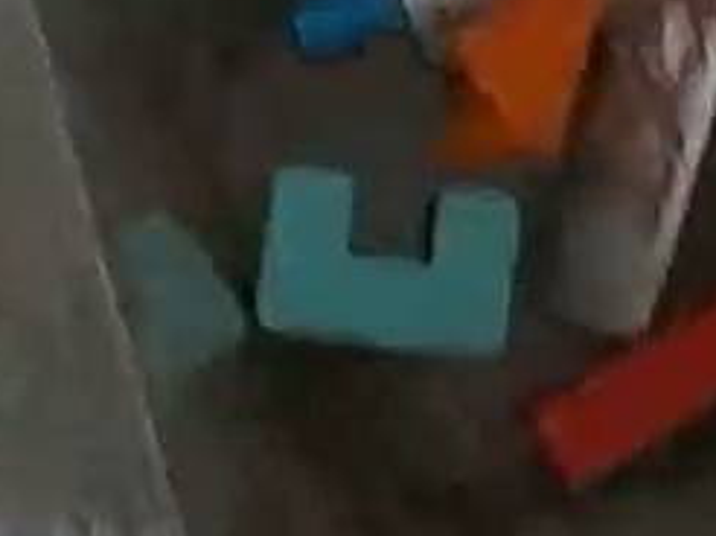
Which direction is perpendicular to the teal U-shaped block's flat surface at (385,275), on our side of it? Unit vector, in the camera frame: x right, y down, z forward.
(0.10, -0.03, -0.99)

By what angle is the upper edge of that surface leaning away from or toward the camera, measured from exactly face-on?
1° away

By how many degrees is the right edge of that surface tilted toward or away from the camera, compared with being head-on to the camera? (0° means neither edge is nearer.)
6° away

